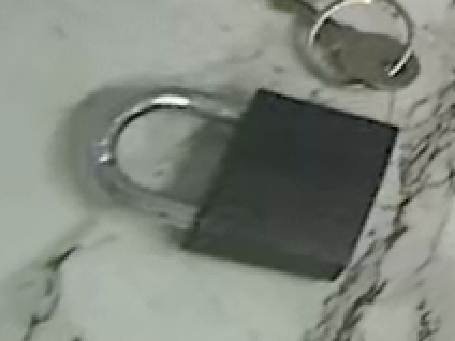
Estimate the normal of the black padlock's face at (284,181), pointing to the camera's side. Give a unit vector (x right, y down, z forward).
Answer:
(0.16, -0.44, -0.89)
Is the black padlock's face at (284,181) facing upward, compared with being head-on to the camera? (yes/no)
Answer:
yes
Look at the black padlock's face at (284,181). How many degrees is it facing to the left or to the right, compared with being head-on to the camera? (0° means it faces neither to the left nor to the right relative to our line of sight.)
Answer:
to the right by 12 deg
